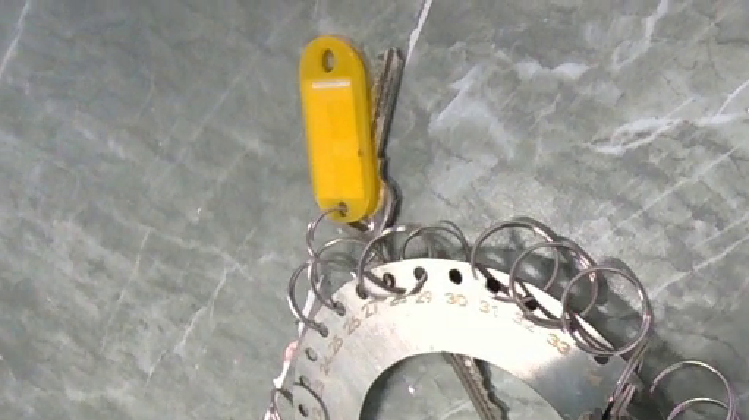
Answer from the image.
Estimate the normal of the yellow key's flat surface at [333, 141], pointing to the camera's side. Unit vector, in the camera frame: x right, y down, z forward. (-0.67, 0.11, -0.74)
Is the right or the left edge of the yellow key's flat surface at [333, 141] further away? Left
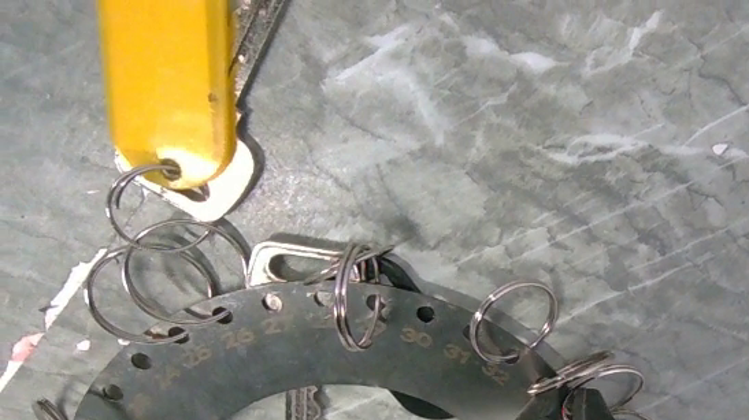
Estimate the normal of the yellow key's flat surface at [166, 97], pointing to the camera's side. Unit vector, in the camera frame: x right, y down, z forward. (-0.21, 0.23, -0.95)
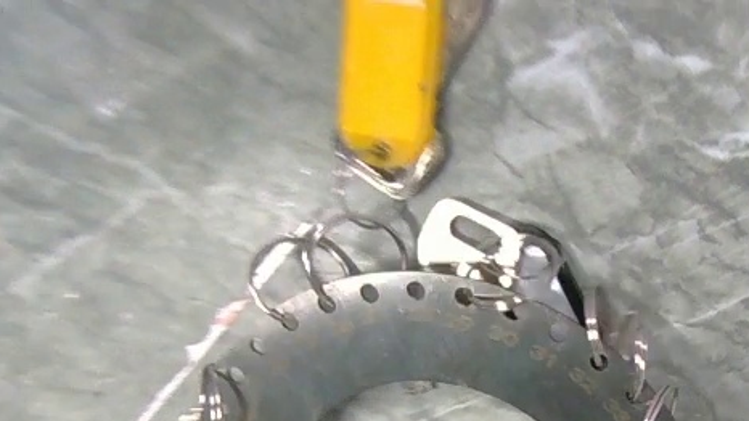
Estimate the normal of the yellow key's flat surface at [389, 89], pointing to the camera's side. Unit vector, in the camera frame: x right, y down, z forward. (-0.38, 0.04, -0.92)
